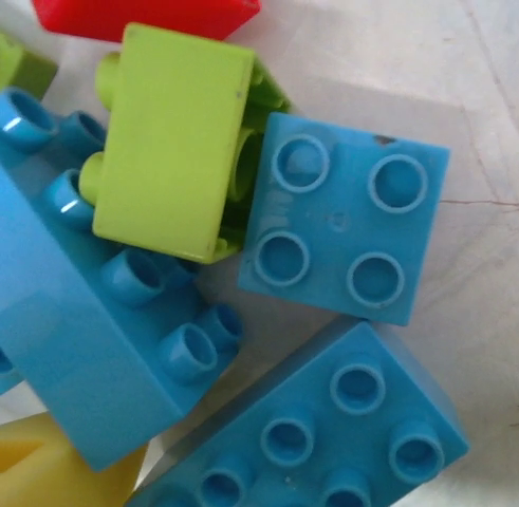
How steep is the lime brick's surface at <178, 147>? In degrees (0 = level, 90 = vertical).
1 degree

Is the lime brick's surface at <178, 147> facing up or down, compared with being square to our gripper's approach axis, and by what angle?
20 degrees up

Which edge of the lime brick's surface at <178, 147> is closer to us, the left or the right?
the right edge

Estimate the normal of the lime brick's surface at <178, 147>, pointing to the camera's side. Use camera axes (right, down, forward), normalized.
[-0.24, 0.11, -0.96]

